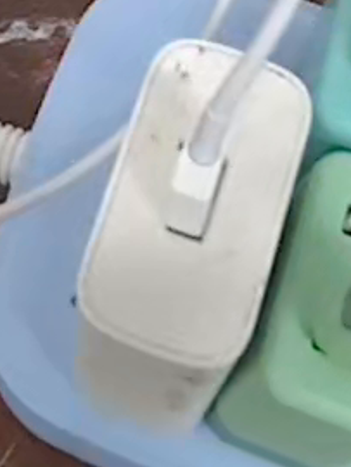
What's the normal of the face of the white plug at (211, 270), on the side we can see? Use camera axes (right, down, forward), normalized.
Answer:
x=0.06, y=-0.30, z=-0.95
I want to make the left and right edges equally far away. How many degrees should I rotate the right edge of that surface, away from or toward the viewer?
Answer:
turn it toward the viewer by 5°
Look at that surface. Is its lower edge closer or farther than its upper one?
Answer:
closer
